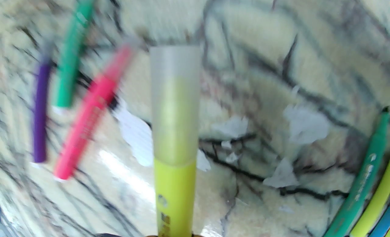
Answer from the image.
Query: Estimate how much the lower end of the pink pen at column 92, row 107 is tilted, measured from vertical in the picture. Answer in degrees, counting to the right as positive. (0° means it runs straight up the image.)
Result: -28
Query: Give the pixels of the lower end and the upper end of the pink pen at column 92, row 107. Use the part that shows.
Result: column 58, row 180 and column 135, row 37
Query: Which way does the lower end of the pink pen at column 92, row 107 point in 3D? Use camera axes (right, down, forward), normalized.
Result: x=-0.55, y=0.84, z=0.02
